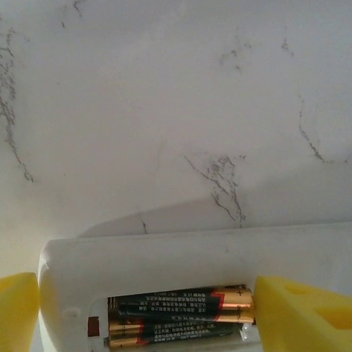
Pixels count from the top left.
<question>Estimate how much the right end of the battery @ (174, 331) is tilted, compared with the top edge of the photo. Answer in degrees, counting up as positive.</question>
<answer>2</answer>
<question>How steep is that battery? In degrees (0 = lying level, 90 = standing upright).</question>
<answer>1°</answer>
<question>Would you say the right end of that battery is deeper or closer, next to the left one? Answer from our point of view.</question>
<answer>Deeper</answer>
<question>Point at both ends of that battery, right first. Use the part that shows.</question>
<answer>(241, 328) and (109, 334)</answer>
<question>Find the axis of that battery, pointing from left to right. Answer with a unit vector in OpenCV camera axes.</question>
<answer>(0.97, 0.04, 0.24)</answer>
